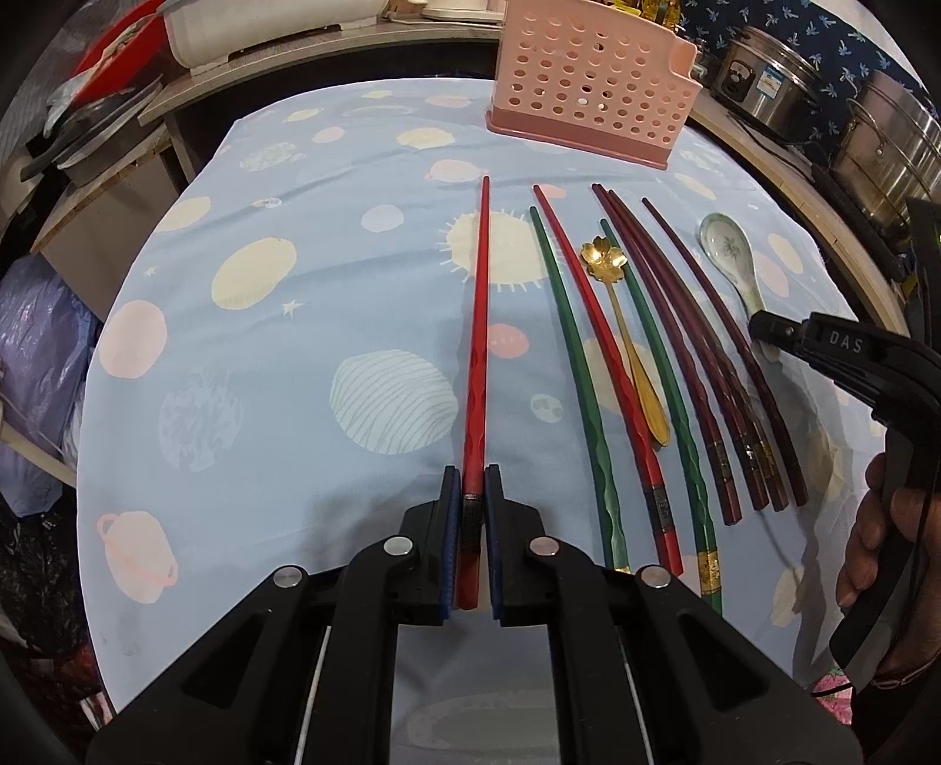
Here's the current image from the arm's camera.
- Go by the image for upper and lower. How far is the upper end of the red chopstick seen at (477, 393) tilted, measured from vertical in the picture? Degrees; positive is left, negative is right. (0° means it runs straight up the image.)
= -2
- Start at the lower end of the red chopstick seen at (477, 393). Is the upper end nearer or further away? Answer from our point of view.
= Further away.
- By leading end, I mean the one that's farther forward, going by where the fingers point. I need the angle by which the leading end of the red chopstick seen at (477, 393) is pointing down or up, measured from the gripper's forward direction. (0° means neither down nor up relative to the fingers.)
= Up by 44°.
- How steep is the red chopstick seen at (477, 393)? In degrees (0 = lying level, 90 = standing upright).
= 3°.
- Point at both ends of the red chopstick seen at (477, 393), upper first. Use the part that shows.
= (485, 176) and (467, 610)
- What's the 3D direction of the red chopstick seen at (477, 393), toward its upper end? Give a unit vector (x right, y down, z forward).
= (0.05, -0.86, 0.52)
